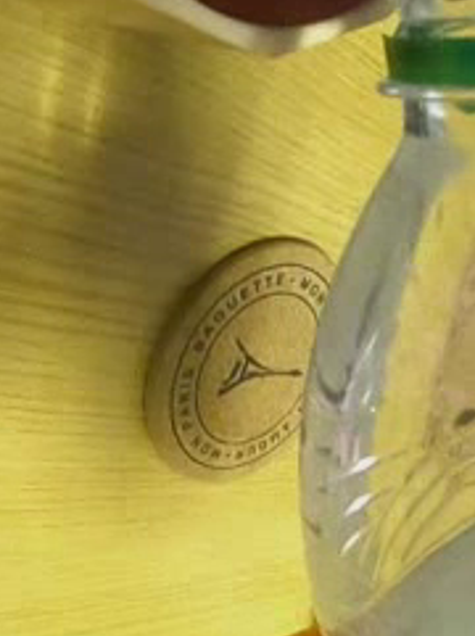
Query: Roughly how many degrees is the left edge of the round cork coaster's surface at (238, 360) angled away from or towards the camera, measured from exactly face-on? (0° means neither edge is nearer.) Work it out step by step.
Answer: Normal (right, down, forward): (0.67, 0.26, -0.69)
Result: 45° towards
